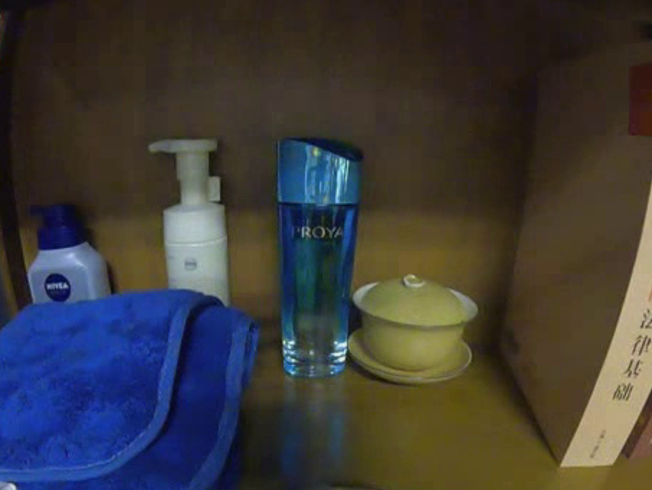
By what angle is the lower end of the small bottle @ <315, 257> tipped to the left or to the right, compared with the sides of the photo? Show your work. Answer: Ends: lower <315, 377>; upper <317, 139>
Result: 0 degrees.
